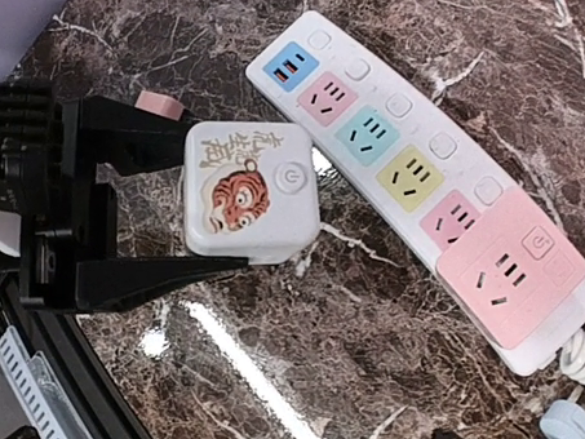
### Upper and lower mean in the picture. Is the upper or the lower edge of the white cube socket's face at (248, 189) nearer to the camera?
the lower edge

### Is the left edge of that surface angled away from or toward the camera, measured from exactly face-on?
toward the camera

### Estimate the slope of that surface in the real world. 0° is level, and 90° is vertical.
31°

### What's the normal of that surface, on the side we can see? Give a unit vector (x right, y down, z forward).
[0.23, -0.24, -0.94]

